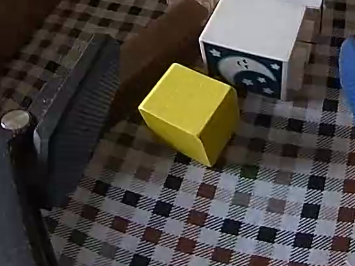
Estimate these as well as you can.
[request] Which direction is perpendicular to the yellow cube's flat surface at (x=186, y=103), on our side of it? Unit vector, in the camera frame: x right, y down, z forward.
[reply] (-0.27, -0.35, -0.90)
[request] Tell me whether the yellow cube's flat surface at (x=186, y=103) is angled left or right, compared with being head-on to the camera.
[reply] left
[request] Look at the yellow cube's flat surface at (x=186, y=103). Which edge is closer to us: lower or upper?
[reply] the lower edge
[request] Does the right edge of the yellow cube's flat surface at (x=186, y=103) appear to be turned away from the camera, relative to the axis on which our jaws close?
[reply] no
